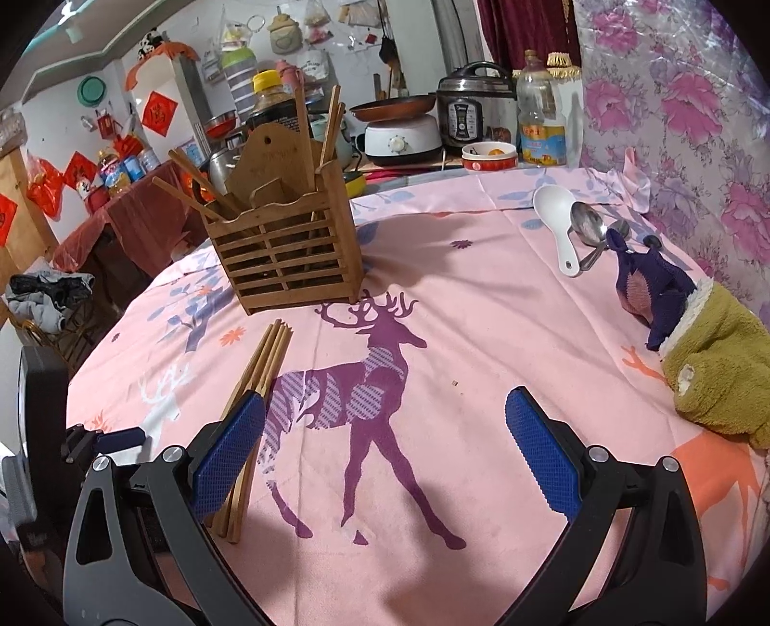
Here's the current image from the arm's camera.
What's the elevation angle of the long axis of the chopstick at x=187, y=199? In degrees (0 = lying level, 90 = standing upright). 58°
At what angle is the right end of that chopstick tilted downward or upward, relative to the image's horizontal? Down by 32°
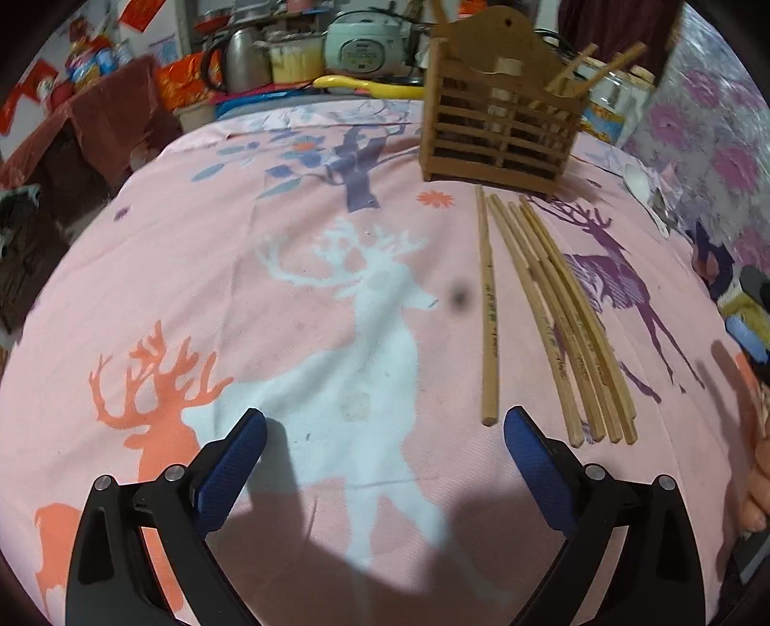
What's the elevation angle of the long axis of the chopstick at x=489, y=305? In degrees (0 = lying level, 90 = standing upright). 0°
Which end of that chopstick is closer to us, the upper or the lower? Lower
